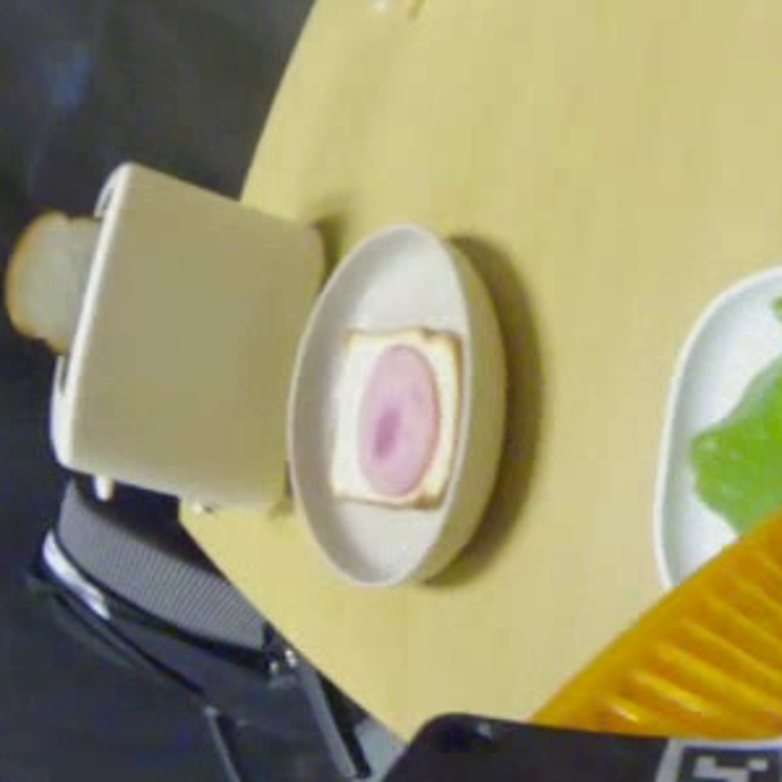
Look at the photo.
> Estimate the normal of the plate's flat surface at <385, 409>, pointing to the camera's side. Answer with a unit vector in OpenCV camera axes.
x=-0.87, y=-0.15, z=-0.47
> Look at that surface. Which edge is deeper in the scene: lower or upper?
Upper
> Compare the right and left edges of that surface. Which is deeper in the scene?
Left
